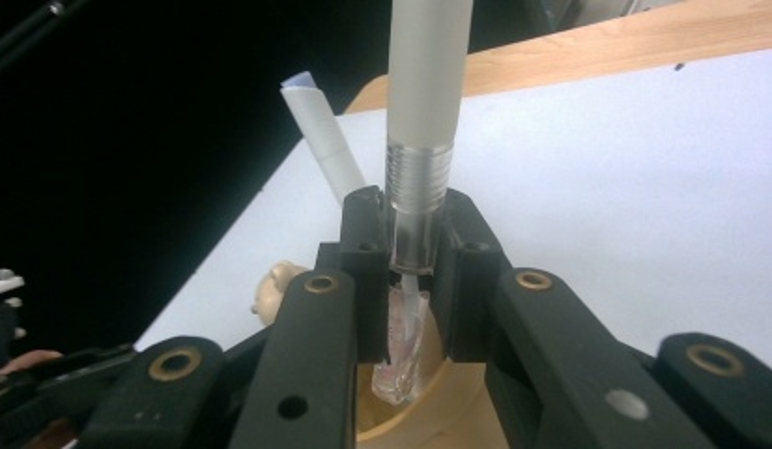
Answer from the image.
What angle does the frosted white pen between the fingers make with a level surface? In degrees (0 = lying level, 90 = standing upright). 52°
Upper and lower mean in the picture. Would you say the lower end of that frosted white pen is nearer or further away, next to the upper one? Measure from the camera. further away
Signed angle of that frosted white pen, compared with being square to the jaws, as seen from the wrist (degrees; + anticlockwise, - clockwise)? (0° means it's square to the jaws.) -1
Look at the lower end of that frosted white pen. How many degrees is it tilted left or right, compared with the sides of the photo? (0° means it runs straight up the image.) 4° left
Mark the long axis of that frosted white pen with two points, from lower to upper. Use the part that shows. x=410, y=273 and x=432, y=0
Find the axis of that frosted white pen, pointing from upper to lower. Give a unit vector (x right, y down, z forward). [-0.03, 0.87, 0.50]
